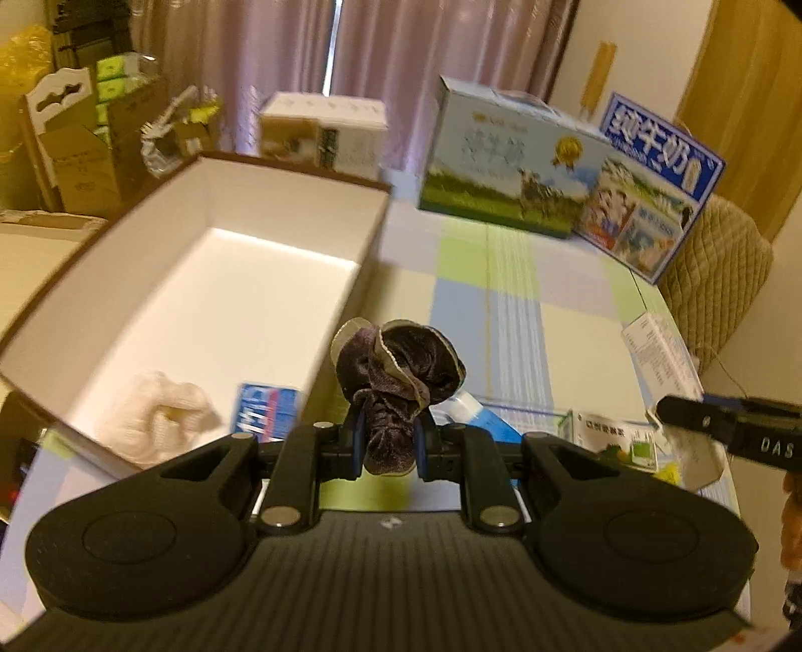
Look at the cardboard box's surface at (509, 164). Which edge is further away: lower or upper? The lower edge
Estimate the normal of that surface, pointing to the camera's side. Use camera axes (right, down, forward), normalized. (0.00, 0.75, -0.66)
